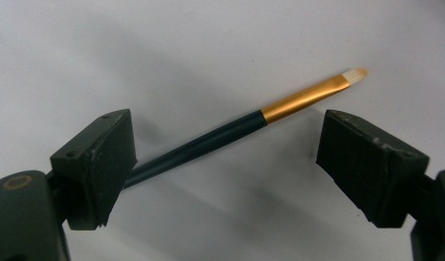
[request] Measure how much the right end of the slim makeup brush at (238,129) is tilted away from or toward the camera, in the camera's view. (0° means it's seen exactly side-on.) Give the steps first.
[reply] Ends: right (366,70); left (122,182)
Axis, left to right (right, down, forward): (0.90, -0.42, -0.12)
Result: toward by 5°
